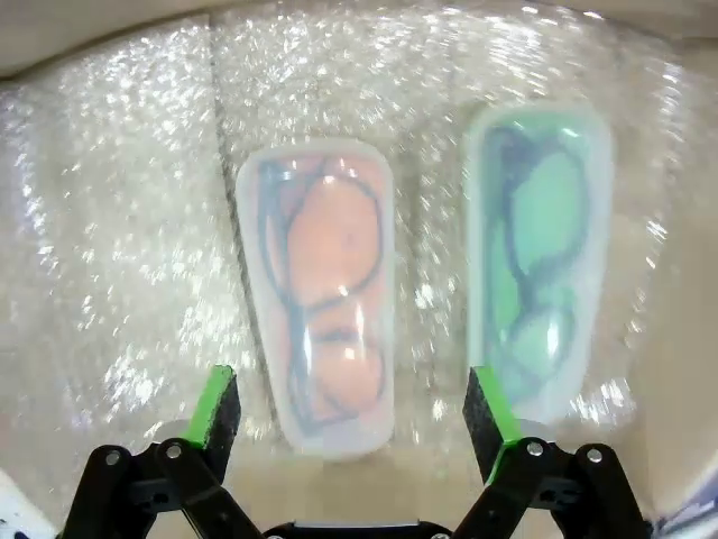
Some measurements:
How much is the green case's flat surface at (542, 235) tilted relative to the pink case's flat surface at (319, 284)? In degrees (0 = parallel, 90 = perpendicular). 2°
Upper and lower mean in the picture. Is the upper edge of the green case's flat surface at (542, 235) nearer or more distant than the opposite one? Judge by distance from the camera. Nearer
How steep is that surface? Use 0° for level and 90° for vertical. 3°
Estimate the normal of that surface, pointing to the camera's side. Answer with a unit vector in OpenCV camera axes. (0.02, 0.36, -0.93)
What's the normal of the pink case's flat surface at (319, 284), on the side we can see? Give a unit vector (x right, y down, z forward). (0.00, 0.38, -0.93)
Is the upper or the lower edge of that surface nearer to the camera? Upper
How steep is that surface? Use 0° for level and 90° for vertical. 1°
